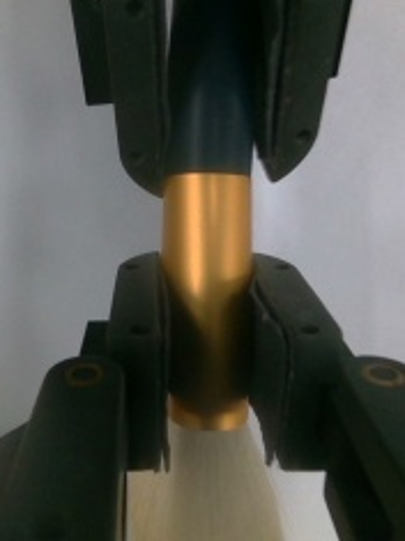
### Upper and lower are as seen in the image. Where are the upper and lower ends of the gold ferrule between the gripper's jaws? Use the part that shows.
x=205, y=174 and x=210, y=429

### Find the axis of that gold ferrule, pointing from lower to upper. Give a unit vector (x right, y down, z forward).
x=-0.02, y=-0.99, z=-0.12

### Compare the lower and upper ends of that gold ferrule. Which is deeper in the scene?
Lower

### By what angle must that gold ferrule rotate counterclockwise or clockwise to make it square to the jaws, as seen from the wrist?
Turn it CW by 2°

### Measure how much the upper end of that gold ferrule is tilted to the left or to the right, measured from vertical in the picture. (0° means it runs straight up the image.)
Left by 1°

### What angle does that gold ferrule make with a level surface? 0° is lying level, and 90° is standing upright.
10°

